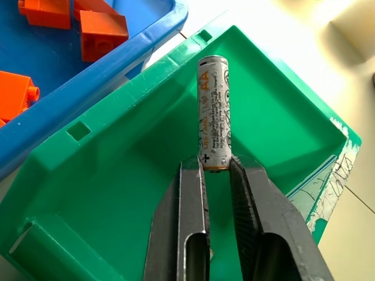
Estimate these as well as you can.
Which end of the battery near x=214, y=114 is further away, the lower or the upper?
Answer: Upper.
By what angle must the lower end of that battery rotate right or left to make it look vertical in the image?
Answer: Turn it 3° left.
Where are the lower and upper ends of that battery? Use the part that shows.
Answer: x=217, y=170 and x=210, y=55
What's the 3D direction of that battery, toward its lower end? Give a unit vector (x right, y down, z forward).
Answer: x=0.03, y=0.97, z=-0.24
